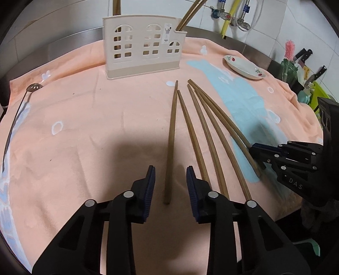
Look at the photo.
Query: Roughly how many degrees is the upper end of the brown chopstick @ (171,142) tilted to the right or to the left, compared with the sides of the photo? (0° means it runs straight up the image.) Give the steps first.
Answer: Ends: upper (176,80); lower (166,204)
Result: to the right by 5 deg
